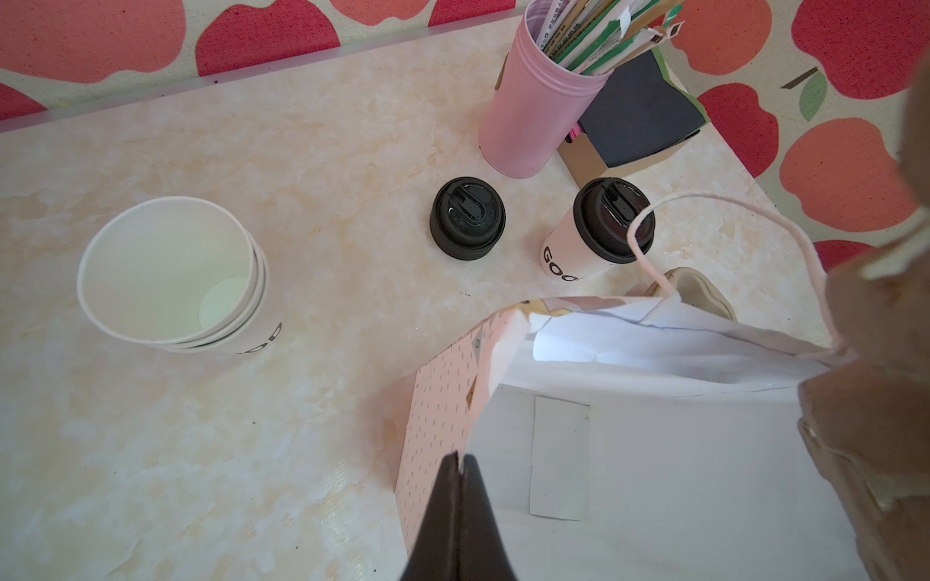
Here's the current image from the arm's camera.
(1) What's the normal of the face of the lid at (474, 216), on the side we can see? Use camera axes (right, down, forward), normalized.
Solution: [0.27, -0.18, -0.95]
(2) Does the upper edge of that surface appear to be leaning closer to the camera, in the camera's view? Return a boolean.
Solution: False
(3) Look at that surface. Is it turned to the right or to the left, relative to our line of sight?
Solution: To the right.
